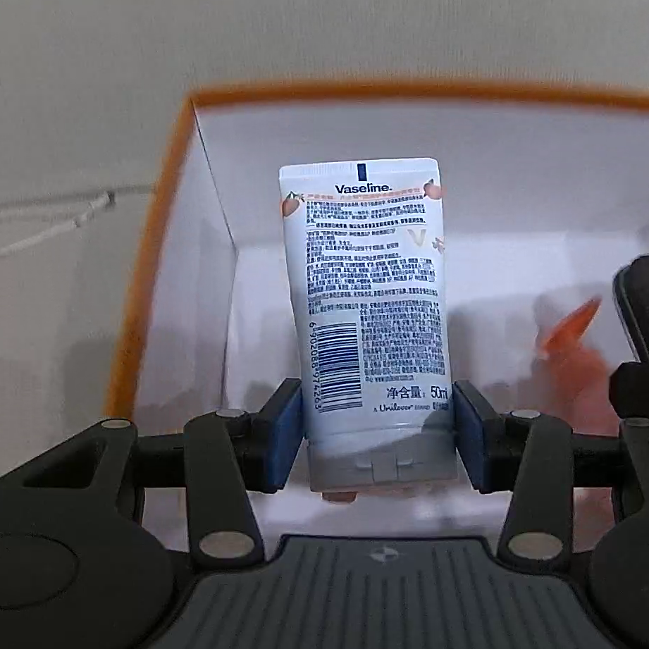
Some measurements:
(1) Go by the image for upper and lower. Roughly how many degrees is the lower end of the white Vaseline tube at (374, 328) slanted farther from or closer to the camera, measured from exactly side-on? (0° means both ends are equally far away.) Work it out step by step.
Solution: Ends: lower (386, 496); upper (363, 159)
Axis, upper to lower (right, down, forward): x=0.04, y=0.97, z=-0.23
Result: closer by 14°
